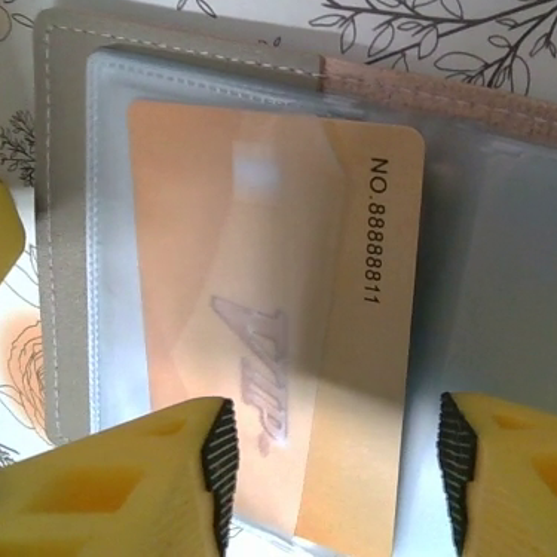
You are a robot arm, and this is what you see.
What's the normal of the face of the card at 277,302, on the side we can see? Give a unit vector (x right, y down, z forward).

(-0.47, 0.40, -0.78)

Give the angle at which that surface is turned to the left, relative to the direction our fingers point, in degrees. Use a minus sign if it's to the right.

24

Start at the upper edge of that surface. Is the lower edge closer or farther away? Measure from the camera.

Farther away

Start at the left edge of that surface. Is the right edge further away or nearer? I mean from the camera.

Nearer

